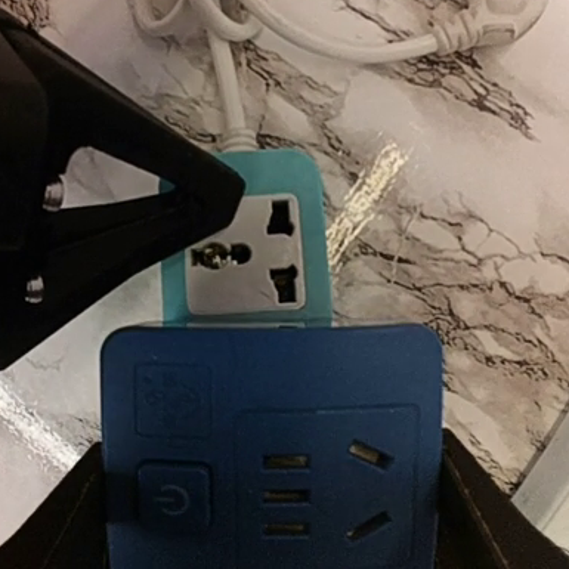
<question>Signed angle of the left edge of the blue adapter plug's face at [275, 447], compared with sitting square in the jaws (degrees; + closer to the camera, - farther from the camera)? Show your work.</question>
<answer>Normal (right, down, forward): (0.04, -0.06, -1.00)
Line between the fingertips: (1.00, -0.02, 0.05)
Result: -1</answer>
